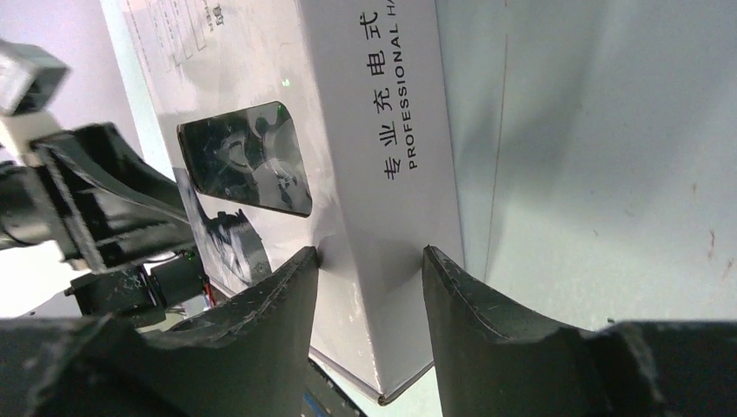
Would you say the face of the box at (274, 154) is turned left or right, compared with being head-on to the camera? Left.
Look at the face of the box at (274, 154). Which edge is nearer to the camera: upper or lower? Upper.
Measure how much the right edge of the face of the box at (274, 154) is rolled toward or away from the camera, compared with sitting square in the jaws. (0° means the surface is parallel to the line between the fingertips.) Toward by 47°.
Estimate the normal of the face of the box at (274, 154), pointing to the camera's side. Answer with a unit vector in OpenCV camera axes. x=-0.74, y=0.30, z=-0.61
